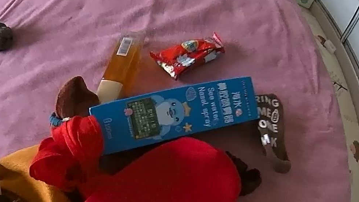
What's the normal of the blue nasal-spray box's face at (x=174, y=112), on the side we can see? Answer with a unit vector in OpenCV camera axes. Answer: x=0.32, y=-0.08, z=-0.94
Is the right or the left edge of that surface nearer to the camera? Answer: The left edge.
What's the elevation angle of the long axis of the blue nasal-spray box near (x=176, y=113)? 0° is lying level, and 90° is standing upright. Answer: 3°.
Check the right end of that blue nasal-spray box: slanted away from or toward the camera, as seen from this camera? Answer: Away from the camera.
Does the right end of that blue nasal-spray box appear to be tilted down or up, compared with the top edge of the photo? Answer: Up.
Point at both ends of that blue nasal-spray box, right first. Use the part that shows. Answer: (x=256, y=96) and (x=94, y=134)
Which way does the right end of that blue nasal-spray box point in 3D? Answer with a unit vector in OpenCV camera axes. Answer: x=0.92, y=-0.22, z=0.33
